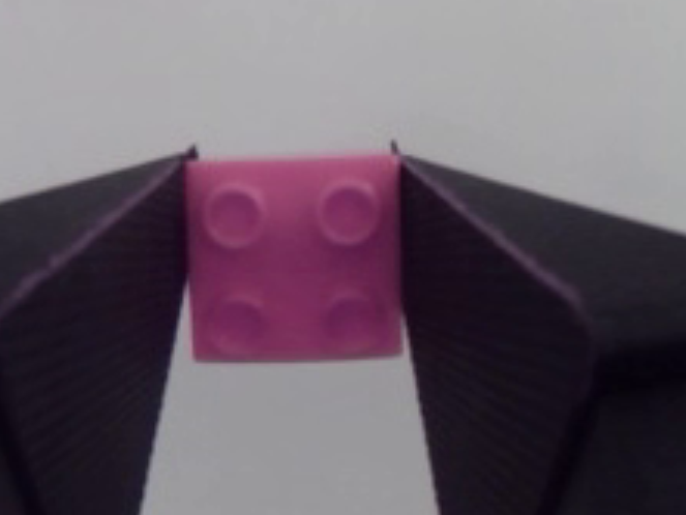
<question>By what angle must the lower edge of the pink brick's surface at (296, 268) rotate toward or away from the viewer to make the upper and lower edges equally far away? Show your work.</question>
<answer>Normal (right, down, forward): x=0.04, y=0.23, z=-0.97
Result: Turn it 14 deg toward the viewer</answer>
